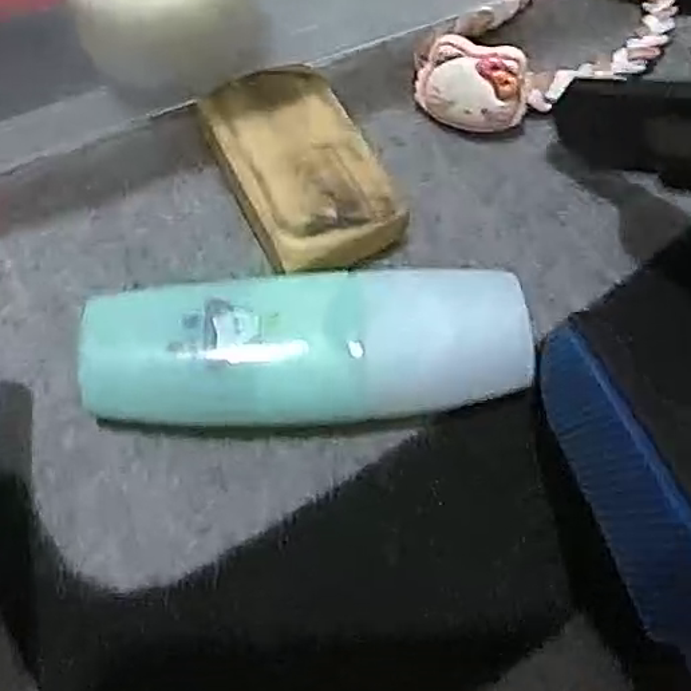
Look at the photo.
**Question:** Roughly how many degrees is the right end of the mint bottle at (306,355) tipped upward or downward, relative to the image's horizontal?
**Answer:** 3° up.

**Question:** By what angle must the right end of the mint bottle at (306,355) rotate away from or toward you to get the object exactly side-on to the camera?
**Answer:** Turn it 4° toward me.

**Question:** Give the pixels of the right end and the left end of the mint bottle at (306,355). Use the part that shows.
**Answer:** (535,338) and (76,359)

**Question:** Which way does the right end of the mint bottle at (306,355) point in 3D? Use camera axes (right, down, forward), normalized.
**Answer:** [0.99, -0.05, 0.11]

